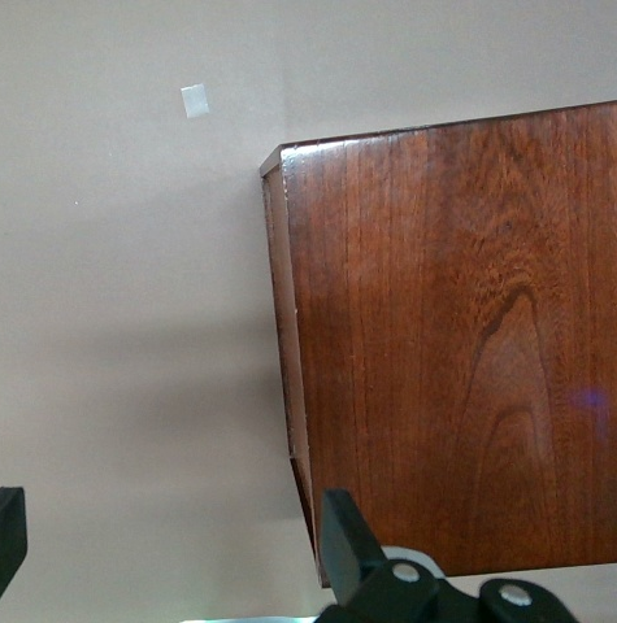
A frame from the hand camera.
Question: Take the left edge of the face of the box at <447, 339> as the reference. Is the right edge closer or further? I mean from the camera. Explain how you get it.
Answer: Normal (right, down, forward): (0.17, 0.21, -0.96)
Result: further

